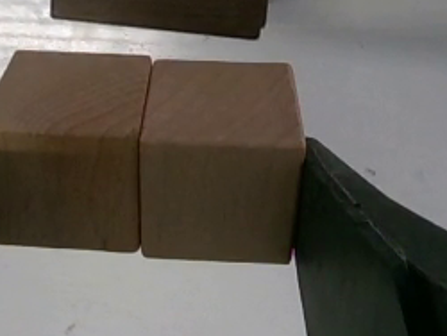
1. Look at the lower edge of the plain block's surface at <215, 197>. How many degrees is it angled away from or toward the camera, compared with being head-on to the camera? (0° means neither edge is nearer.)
37° away
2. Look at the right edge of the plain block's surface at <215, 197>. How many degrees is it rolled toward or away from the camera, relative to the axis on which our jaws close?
4° toward
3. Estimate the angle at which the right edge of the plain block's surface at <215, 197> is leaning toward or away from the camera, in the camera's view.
2° toward
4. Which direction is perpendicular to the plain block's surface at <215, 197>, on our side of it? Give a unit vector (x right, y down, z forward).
(-0.02, 0.57, -0.82)
